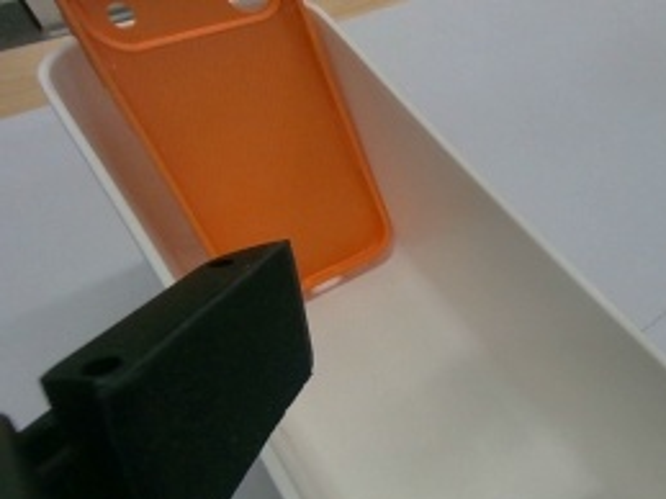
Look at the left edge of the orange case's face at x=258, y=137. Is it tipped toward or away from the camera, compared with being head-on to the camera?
toward
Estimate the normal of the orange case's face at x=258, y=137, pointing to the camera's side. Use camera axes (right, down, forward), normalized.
[0.25, 0.25, -0.94]
